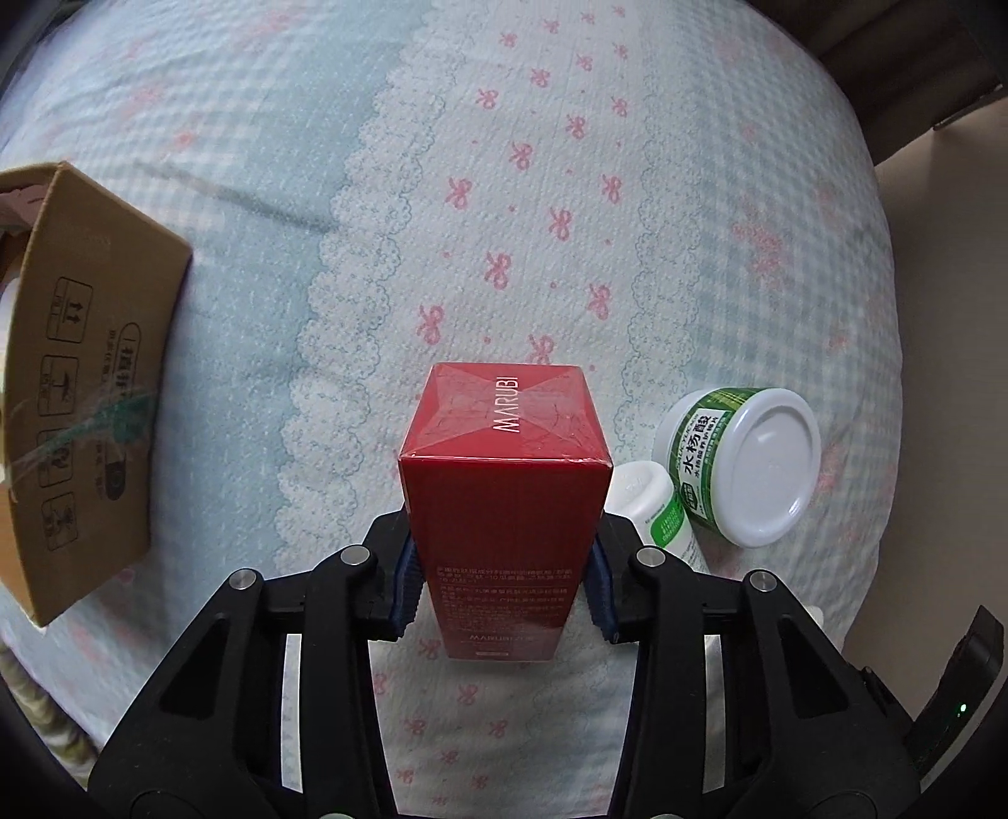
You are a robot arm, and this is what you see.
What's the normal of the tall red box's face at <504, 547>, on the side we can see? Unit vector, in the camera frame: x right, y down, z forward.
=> x=-0.01, y=0.51, z=-0.86
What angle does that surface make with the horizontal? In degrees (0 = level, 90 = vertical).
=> 29 deg
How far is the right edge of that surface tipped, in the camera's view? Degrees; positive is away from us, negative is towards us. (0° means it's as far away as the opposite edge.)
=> -1
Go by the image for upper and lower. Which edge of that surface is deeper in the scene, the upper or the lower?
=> The lower edge
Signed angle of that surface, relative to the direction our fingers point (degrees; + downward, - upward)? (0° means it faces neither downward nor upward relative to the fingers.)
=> 12
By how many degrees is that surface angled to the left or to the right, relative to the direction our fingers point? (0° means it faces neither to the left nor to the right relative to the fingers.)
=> 1 deg to the left
